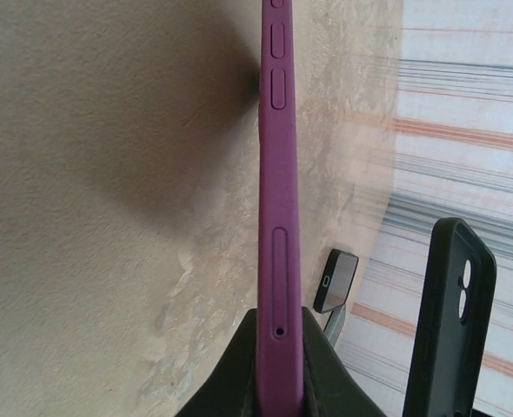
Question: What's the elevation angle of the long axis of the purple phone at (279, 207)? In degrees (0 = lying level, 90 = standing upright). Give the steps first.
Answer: Ends: lower (281, 416); upper (276, 0)
Axis, upper to lower (right, down, forward): x=-0.01, y=0.95, z=-0.32
Up: x=0.86, y=0.27, z=-0.44
Result: 23 degrees

